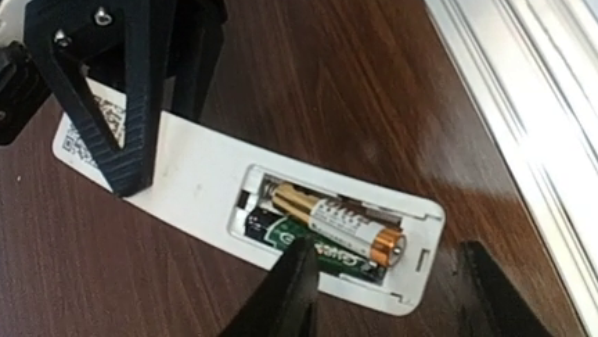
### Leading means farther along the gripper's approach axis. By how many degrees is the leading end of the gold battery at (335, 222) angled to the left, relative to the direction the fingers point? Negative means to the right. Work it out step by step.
Ends: left (269, 189); right (403, 252)
Axis, right to left (right, down, forward): [-0.79, -0.37, 0.49]
Fingers: [0.16, -0.68, 0.72]
Result: 62

